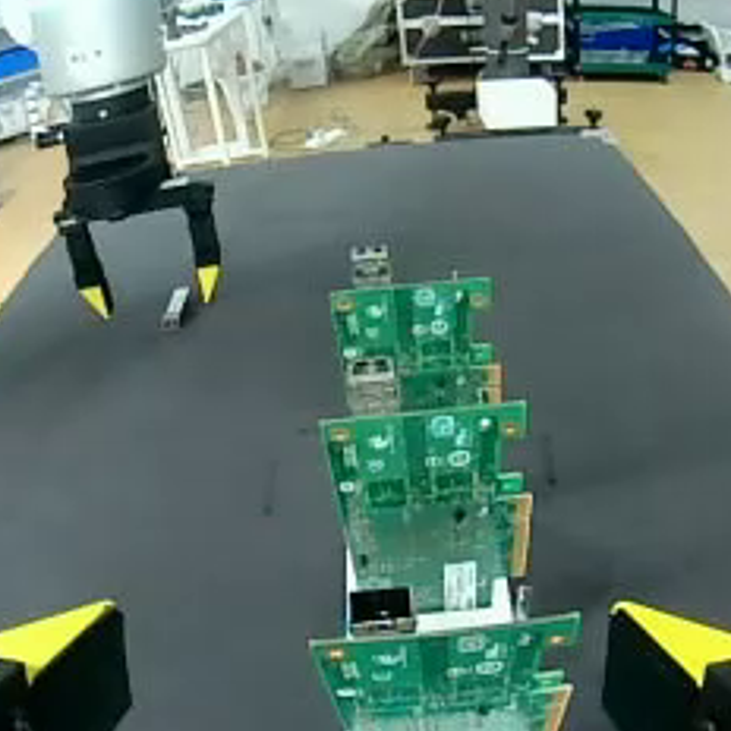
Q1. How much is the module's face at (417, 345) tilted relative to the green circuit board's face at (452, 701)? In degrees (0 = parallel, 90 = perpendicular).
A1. 4 deg

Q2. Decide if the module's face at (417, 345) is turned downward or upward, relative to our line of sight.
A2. Down

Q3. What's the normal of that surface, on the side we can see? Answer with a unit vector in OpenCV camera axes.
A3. x=0.00, y=0.59, z=-0.81

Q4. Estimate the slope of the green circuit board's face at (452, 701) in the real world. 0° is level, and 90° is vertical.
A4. 88 deg

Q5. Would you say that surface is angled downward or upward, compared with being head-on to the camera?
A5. Down

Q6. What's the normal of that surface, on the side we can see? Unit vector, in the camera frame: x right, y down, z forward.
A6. x=-0.01, y=0.64, z=-0.77

